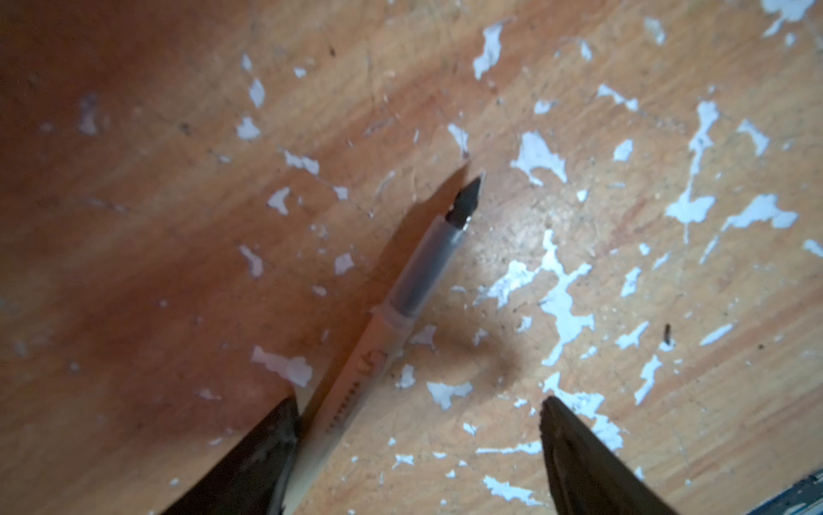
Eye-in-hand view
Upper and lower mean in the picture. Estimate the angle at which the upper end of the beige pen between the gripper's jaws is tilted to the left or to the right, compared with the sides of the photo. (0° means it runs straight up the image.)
To the right by 32 degrees.
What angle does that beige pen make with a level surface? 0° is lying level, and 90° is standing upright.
3 degrees.
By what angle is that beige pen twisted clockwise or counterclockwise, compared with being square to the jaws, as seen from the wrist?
Clockwise by 34 degrees.
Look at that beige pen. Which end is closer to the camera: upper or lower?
The upper end.
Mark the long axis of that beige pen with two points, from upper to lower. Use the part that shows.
<483, 174> and <277, 509>
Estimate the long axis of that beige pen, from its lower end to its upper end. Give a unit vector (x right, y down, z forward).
x=0.54, y=-0.83, z=-0.17
